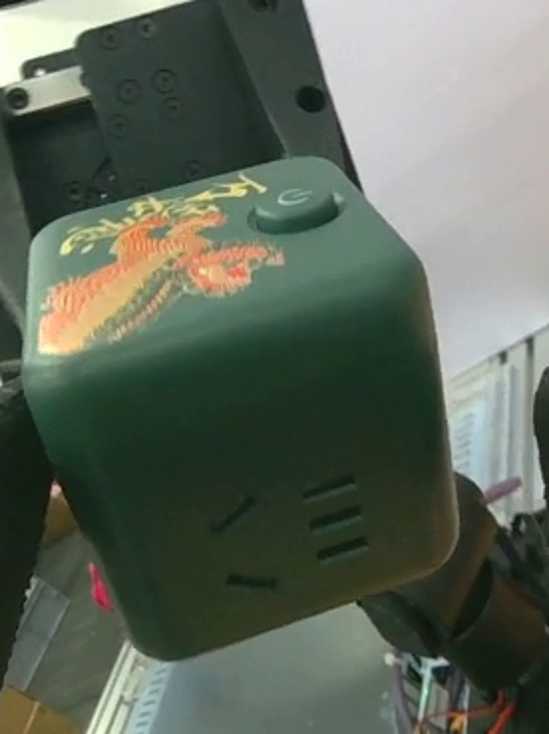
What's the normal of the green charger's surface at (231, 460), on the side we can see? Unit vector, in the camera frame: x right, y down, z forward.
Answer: (0.18, 0.54, -0.82)
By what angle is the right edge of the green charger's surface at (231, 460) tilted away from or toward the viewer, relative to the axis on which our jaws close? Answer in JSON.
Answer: {"direction": "away", "degrees": 14}
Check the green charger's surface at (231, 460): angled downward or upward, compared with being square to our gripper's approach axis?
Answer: Up.
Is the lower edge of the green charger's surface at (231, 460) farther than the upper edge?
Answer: Yes.
